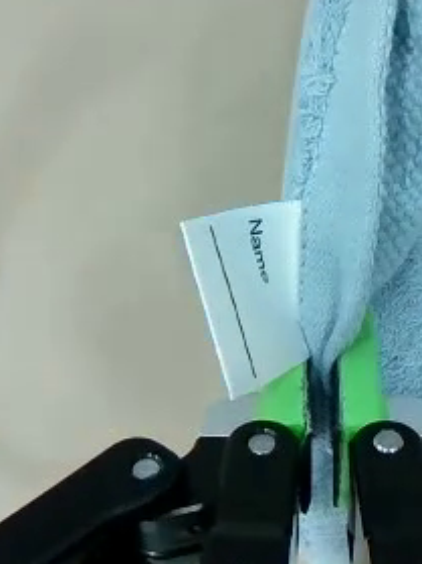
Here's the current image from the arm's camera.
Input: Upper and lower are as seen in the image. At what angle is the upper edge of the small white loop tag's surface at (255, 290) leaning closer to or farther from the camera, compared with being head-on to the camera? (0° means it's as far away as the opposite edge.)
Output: 6° closer to the camera
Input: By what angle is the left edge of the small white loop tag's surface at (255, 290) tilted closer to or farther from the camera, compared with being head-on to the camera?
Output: 19° closer to the camera
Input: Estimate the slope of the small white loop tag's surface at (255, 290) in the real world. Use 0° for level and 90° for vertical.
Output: 42°
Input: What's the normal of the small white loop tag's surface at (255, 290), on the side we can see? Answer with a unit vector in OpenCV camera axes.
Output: (0.26, 0.09, -0.96)
